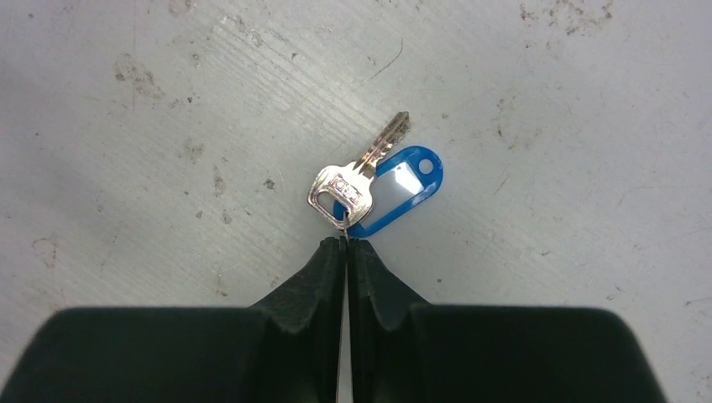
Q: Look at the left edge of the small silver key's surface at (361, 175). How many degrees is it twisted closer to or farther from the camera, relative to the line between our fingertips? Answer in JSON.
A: {"direction": "none", "degrees": 0}
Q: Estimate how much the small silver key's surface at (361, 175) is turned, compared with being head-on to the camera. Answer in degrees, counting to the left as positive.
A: -2
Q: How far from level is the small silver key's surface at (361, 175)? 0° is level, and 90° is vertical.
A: 7 degrees
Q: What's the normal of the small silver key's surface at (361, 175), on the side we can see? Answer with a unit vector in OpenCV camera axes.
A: x=0.02, y=0.00, z=-1.00
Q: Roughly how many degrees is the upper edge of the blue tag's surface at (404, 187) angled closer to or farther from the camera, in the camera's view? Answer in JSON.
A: {"direction": "closer", "degrees": 4}
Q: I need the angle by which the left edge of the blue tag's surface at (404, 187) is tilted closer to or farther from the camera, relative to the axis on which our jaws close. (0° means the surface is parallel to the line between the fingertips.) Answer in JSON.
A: {"direction": "closer", "degrees": 1}
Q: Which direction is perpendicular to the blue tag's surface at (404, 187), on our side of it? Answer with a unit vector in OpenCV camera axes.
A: x=0.03, y=0.11, z=-0.99
